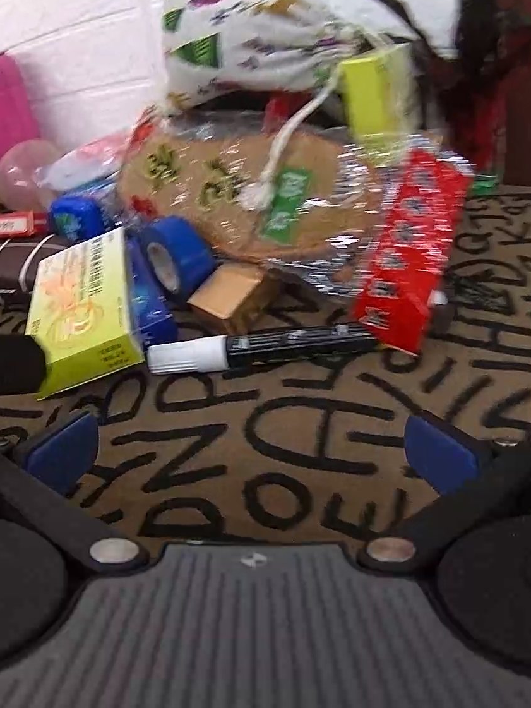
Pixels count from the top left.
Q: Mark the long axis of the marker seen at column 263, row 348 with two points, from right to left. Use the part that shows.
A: column 380, row 332 and column 147, row 362
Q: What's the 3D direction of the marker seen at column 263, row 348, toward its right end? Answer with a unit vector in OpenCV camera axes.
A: x=0.99, y=-0.13, z=-0.06
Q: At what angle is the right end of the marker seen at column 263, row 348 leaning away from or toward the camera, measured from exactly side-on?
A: 4 deg toward
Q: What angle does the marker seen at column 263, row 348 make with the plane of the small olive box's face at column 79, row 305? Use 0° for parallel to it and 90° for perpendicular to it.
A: 6 deg
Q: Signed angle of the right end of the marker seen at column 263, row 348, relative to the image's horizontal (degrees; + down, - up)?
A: -7
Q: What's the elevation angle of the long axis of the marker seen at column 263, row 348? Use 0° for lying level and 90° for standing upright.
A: 1 deg
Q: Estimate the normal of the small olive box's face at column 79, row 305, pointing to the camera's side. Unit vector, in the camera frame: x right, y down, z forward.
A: x=-0.23, y=-0.66, z=-0.71
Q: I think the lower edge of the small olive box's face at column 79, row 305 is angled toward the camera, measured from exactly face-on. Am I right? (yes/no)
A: Yes
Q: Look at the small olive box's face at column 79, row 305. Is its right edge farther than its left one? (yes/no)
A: No
